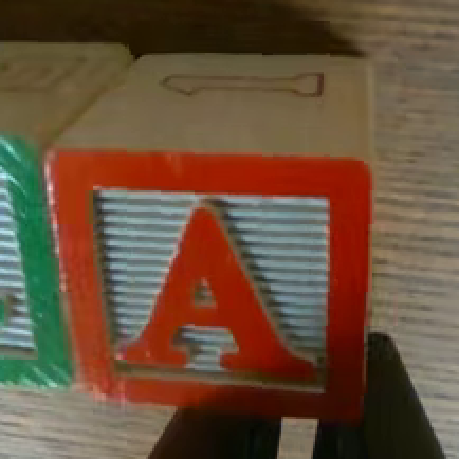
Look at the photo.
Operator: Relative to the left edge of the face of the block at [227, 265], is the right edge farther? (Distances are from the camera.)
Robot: No.
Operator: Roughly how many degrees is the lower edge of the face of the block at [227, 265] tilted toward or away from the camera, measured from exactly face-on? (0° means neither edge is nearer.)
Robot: Away from the camera by 33 degrees.
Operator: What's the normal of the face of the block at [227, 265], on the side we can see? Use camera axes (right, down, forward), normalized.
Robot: [-0.18, 0.49, -0.85]
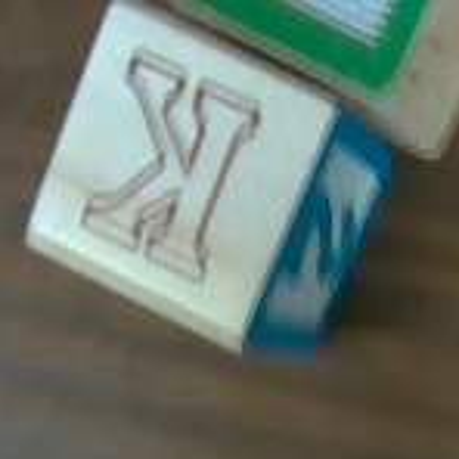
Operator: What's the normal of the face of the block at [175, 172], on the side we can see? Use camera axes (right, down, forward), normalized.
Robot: [-0.36, -0.12, -0.93]
